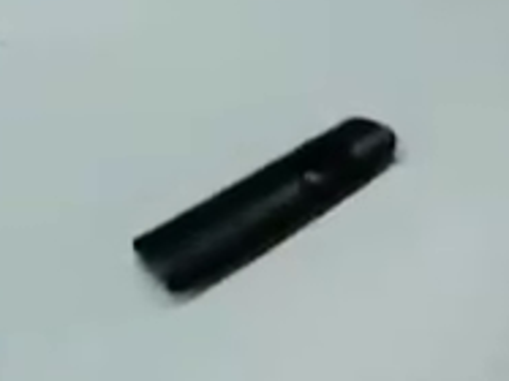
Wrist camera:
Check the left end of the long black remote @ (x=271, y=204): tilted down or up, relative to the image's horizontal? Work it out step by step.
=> Ends: left (x=150, y=275); right (x=389, y=129)
Result: down
